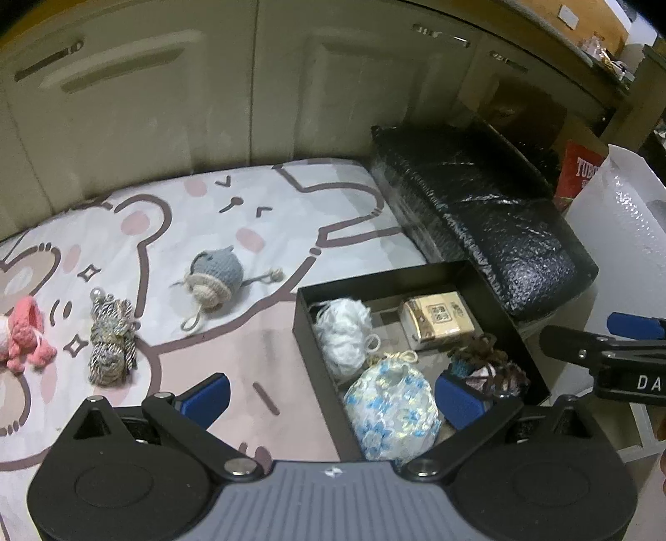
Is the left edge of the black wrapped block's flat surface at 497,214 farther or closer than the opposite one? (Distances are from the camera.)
closer
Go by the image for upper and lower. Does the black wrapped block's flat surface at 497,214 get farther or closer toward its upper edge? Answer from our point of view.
farther
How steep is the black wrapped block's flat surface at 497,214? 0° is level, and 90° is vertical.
7 degrees
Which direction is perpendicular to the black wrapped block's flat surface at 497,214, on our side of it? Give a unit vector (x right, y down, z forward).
[0.08, -0.54, -0.84]
